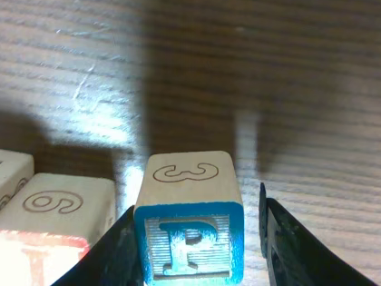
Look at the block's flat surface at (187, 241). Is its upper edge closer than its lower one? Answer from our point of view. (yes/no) yes
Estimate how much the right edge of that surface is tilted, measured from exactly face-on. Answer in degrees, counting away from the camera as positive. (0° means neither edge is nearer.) 0
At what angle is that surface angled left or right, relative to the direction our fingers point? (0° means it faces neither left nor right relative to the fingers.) 2 degrees right
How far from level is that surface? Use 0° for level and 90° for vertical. 7 degrees
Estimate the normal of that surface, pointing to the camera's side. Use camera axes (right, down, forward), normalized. [0.00, 0.30, -0.95]
